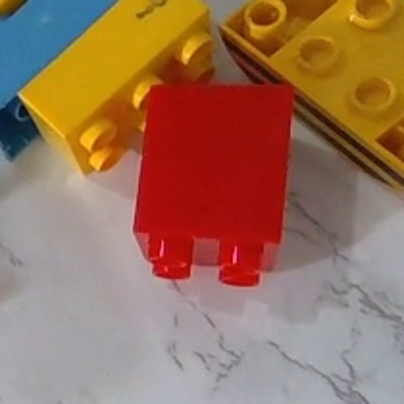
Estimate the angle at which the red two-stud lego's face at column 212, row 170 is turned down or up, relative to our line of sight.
up by 19 degrees
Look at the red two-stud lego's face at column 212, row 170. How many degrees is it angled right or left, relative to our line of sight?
left by 1 degree
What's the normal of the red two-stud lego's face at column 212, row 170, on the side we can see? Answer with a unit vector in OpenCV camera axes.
x=-0.02, y=-0.29, z=-0.96
